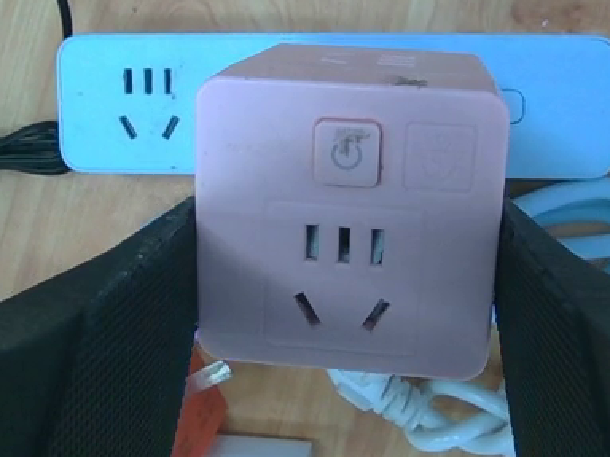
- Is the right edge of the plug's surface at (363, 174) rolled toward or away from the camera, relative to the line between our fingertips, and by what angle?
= 3° toward
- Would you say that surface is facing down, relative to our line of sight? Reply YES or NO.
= YES
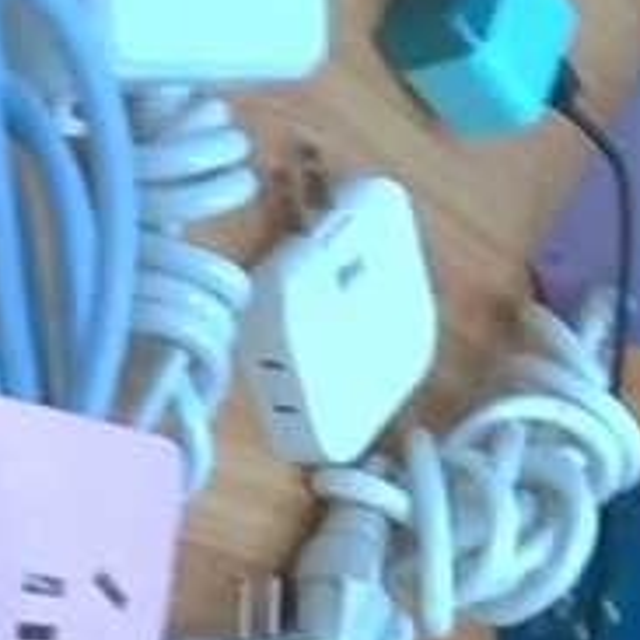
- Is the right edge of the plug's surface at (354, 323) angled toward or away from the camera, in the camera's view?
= away
